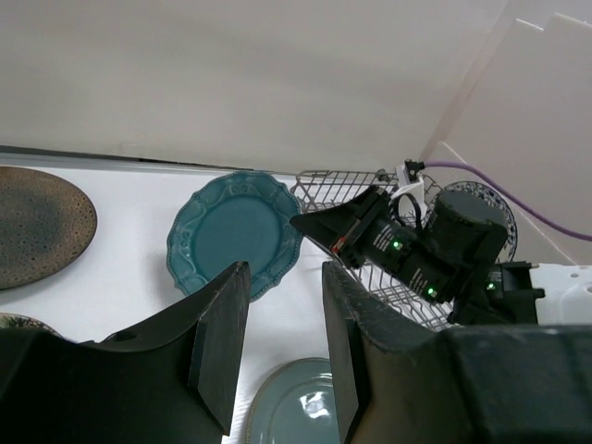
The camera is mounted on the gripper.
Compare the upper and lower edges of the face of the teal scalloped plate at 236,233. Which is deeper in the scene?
The upper edge.
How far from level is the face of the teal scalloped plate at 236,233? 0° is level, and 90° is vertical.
44 degrees.
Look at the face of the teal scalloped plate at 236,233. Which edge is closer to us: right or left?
The right edge.
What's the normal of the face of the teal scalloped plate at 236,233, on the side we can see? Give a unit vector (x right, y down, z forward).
x=-0.15, y=-0.26, z=-0.95
